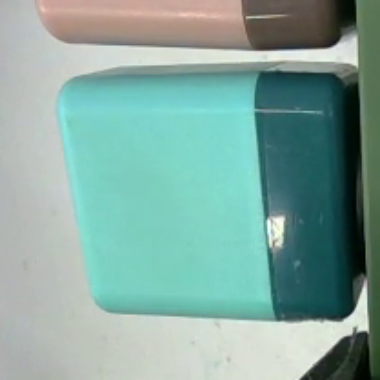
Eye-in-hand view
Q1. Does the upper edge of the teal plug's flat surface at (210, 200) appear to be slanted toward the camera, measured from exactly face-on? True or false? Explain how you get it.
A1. Normal (right, down, forward): x=-0.43, y=0.26, z=-0.86
Result: true

